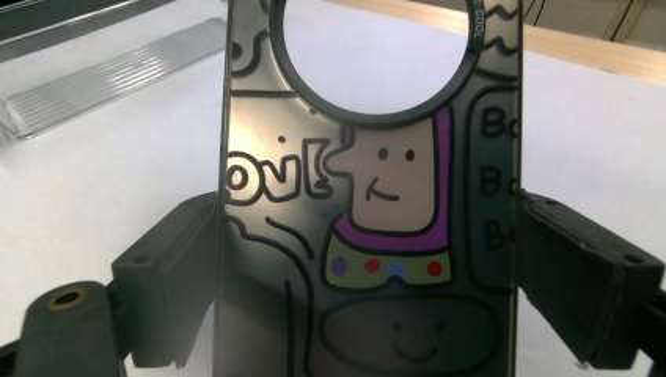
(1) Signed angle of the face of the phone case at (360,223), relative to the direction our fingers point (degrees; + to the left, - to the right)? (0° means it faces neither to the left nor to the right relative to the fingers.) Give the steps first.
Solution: Normal (right, down, forward): (-0.03, -0.01, -1.00)
Fingers: (-0.01, -0.31, 0.95)
Result: 2
